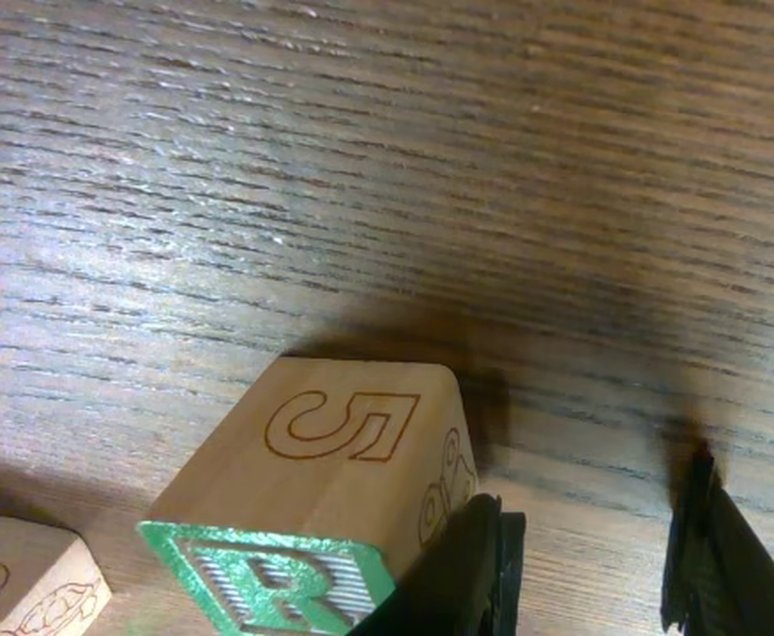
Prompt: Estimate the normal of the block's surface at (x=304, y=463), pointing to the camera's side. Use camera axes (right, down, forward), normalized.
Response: [-0.26, -0.77, -0.58]

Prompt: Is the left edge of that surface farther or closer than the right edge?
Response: Farther

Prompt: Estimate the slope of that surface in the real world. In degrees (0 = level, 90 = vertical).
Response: 86°

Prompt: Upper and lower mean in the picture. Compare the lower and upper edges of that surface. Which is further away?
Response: Upper

